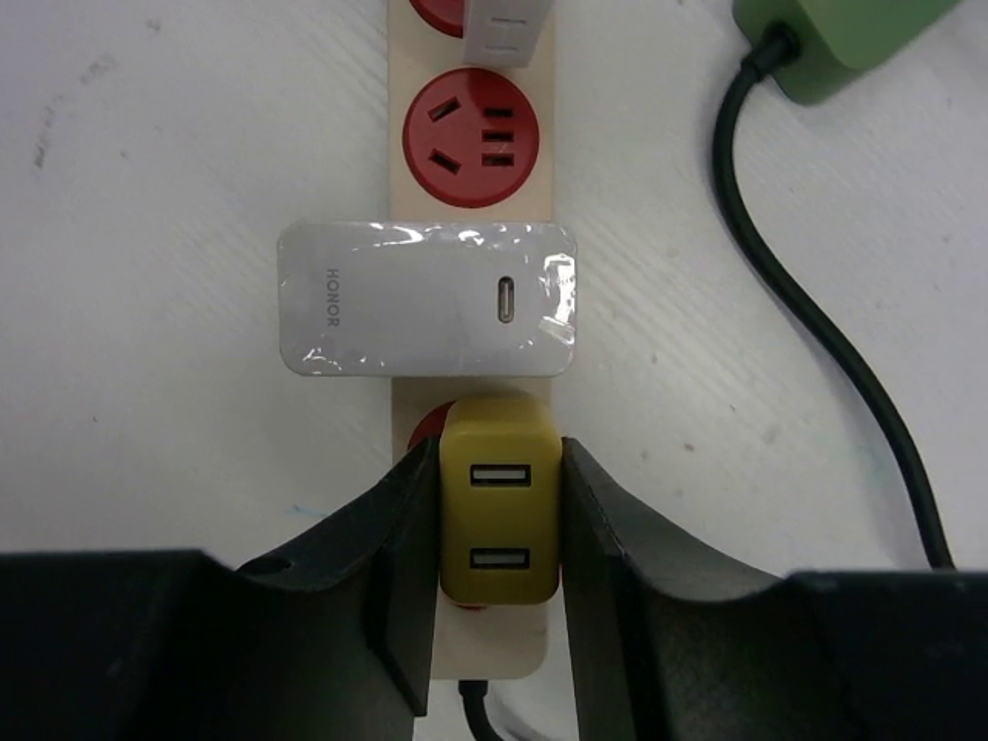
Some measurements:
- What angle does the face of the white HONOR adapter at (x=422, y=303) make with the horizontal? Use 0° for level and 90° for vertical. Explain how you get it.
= Normal (right, down, forward): x=-0.01, y=0.07, z=-1.00
Up: x=0.02, y=0.12, z=-0.99
Result: 4°
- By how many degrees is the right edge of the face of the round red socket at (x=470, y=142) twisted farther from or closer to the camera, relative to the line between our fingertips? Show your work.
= Normal (right, down, forward): x=0.01, y=0.07, z=-1.00
Line between the fingertips: x=1.00, y=0.00, z=-0.02
Result: 2° farther
